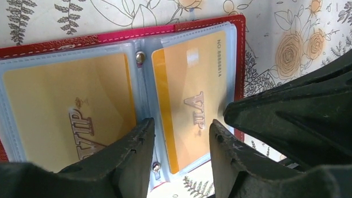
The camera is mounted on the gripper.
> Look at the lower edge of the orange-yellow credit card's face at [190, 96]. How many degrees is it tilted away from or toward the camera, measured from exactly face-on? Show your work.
Normal (right, down, forward): x=0.54, y=0.28, z=-0.79
Result: Away from the camera by 20°
